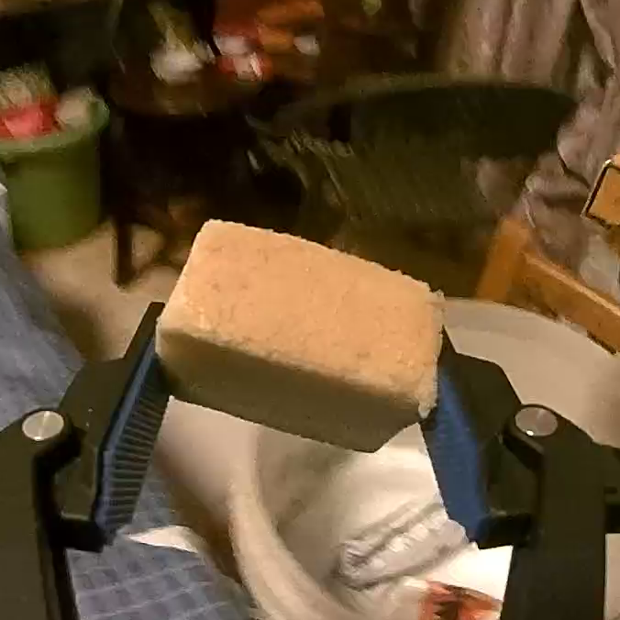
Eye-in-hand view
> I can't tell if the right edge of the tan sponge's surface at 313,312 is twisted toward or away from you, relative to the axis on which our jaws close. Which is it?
away from me
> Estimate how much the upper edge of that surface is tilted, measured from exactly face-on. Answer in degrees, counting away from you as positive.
30
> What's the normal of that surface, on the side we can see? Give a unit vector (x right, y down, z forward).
(0.19, -0.50, -0.84)
